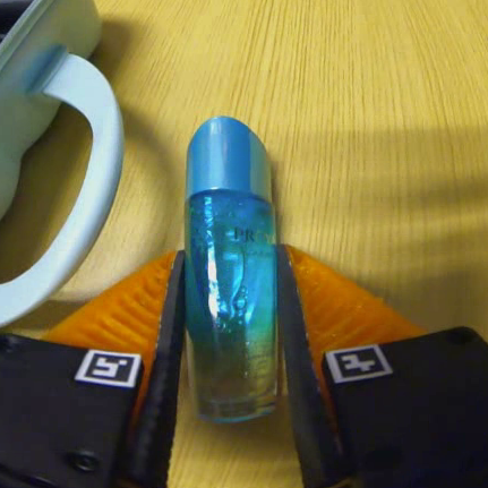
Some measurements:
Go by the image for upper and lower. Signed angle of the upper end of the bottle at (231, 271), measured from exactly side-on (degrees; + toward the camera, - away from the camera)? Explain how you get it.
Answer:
Ends: upper (225, 116); lower (239, 421)
Axis, lower to upper (right, down, forward): x=-0.05, y=-0.98, z=0.17
Result: -6
